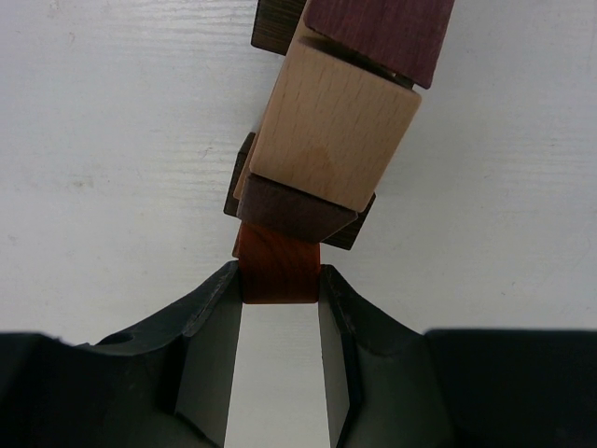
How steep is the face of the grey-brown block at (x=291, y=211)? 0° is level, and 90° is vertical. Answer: 44 degrees.
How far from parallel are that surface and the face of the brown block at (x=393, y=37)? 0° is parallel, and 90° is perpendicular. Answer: 85 degrees.
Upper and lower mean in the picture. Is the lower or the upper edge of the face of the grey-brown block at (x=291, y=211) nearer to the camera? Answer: The upper edge.
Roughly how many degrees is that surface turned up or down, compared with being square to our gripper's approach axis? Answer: Down by 22 degrees.
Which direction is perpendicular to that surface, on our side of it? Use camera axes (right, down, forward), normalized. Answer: x=-0.25, y=0.92, z=-0.30
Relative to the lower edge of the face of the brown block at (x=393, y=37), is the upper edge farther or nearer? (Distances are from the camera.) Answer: Farther.
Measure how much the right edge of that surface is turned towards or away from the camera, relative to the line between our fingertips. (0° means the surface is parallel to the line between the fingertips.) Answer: Away from the camera by 14 degrees.
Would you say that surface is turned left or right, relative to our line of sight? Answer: Right.
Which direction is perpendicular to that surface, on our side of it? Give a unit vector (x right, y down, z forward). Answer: x=0.24, y=-0.15, z=-0.96
